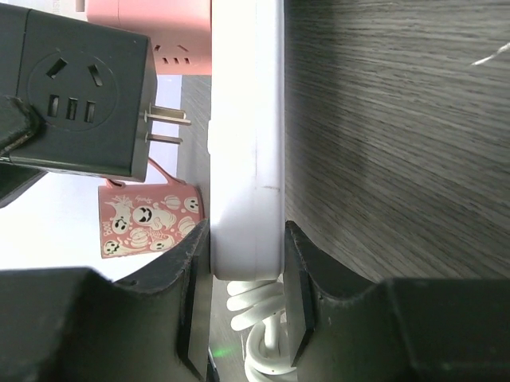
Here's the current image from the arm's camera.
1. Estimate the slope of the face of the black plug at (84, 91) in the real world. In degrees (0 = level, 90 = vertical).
81 degrees.
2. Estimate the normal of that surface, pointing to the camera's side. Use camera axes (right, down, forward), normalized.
[0.28, 0.01, -0.96]
